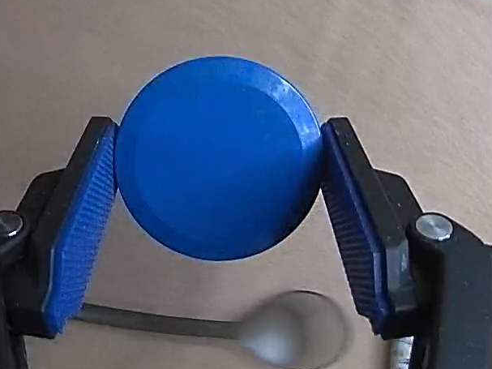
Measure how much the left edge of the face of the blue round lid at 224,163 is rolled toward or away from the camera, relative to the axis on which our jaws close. 2 deg away
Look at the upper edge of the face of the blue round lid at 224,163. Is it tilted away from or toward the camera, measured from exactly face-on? toward
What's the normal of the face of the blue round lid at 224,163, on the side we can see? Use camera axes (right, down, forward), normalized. x=0.02, y=0.21, z=-0.98
